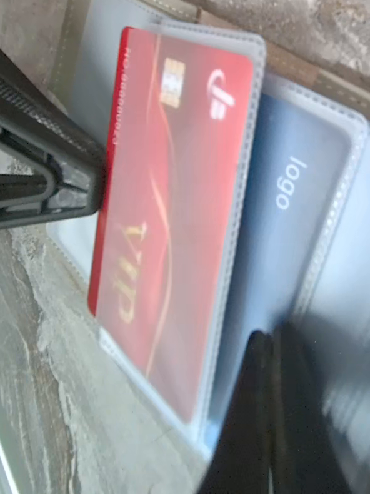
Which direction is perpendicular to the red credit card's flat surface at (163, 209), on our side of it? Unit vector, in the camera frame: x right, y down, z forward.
x=-0.76, y=0.17, z=-0.63
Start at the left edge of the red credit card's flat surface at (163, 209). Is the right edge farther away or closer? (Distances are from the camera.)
closer
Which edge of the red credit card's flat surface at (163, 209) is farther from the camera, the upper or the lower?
the lower edge
